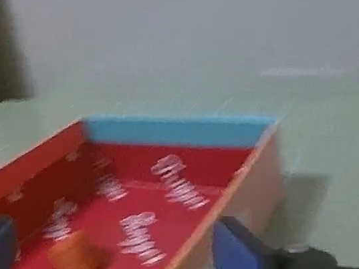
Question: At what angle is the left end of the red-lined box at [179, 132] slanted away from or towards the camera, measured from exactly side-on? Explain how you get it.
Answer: Ends: left [83, 131]; right [274, 132]
Axis, right to left (right, down, forward): [-0.88, -0.01, 0.48]
Result: away by 30 degrees

